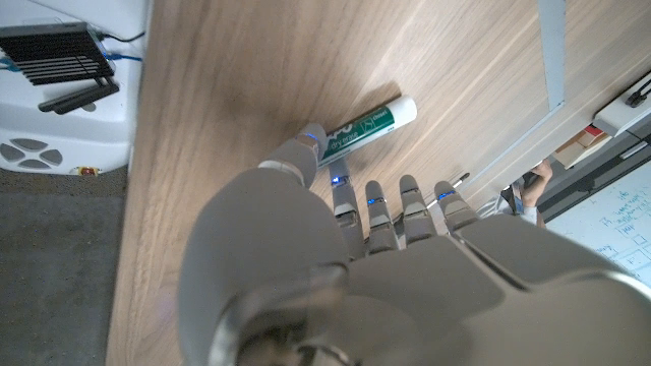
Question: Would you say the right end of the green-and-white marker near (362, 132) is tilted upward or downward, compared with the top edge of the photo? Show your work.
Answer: Ends: right (414, 103); left (315, 157)
Result: Upward

